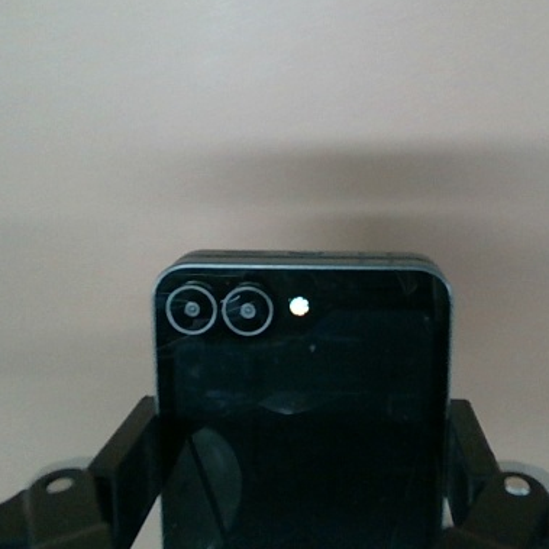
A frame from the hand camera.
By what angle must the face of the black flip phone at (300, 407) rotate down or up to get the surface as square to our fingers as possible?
turn it 2 degrees up
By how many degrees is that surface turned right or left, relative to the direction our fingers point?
1 degree left
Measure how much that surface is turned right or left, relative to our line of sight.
5 degrees left
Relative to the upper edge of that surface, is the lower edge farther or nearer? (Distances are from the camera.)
farther
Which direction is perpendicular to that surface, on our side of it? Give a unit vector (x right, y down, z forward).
x=-0.13, y=0.23, z=-0.96
